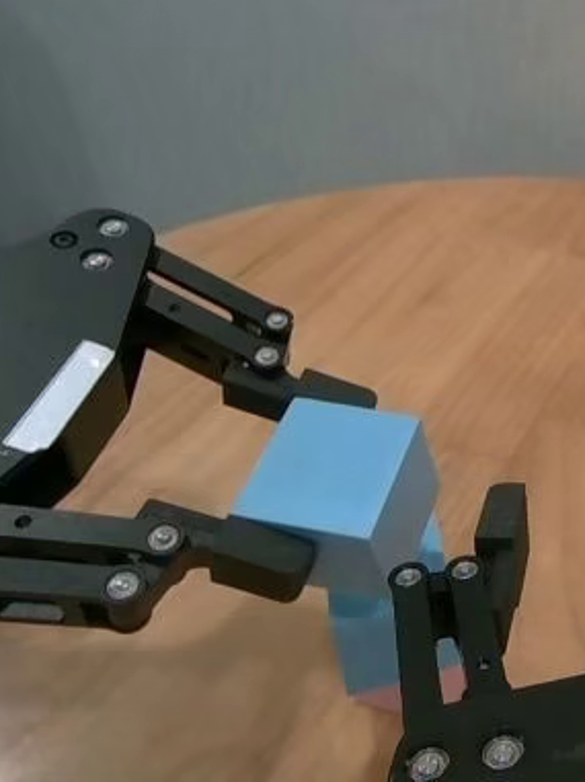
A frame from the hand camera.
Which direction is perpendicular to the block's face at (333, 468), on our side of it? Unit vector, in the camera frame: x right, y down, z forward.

(-0.28, -0.59, -0.75)

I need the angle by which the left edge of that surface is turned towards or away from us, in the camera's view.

Away from us by 18°.

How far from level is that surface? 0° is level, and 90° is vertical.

15°.

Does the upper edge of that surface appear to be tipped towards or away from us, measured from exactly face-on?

Away from us.

